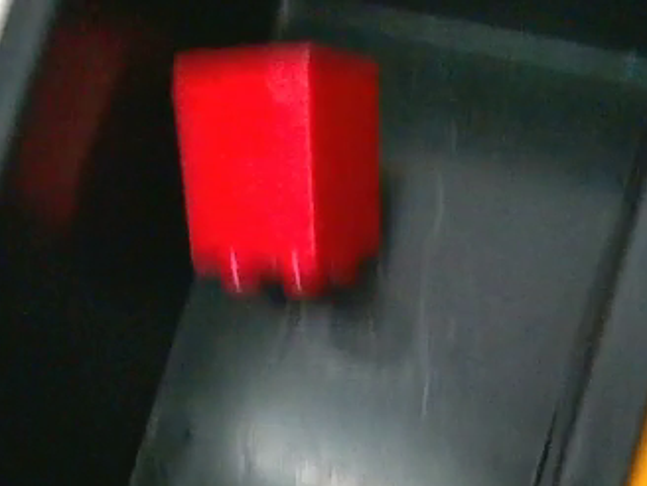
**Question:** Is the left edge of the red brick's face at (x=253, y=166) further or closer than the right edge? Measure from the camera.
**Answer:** further

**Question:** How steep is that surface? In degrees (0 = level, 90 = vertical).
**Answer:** 26 deg

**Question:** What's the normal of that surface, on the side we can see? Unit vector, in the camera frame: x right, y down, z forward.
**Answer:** x=-0.41, y=0.08, z=-0.91

